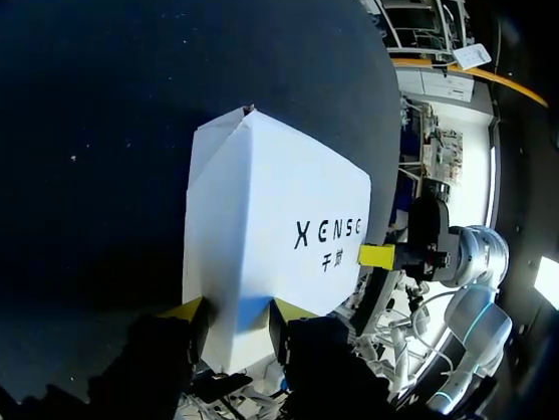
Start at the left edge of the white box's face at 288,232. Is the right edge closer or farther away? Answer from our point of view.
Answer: farther away
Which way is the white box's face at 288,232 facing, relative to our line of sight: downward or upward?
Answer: down
